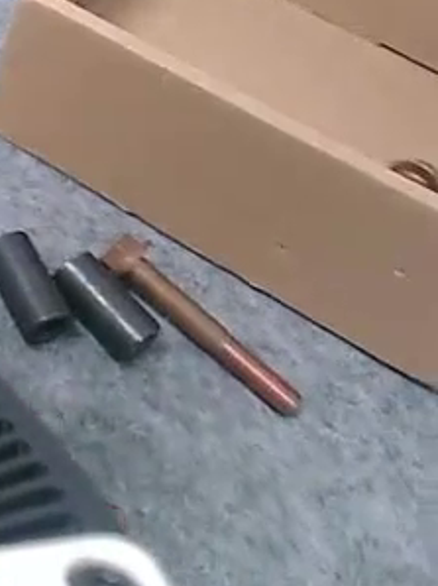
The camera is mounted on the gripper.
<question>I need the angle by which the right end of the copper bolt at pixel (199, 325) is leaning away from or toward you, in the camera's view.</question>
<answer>away by 6°</answer>
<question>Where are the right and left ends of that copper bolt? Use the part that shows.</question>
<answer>(297, 412) and (110, 247)</answer>
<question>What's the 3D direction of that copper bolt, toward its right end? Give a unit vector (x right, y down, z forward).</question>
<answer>(0.74, 0.67, 0.09)</answer>
